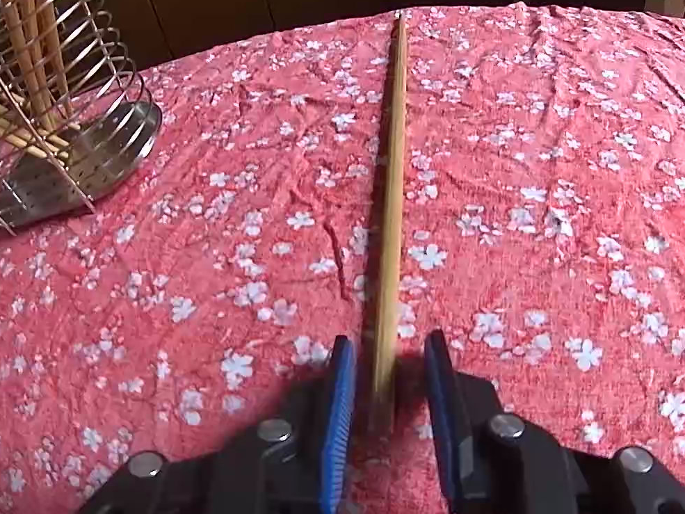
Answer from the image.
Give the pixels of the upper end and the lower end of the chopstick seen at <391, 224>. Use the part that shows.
<402, 14> and <380, 434>
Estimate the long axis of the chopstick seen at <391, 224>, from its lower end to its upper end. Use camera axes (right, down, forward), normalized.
[0.11, -0.82, 0.56]
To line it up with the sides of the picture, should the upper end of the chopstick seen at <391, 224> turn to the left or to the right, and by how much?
turn it to the left by 3°
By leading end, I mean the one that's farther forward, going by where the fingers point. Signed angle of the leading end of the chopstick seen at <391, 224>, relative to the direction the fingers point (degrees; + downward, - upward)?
-39
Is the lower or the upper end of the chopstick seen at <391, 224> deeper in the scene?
the upper end
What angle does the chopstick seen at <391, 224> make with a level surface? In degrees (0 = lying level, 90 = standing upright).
0°
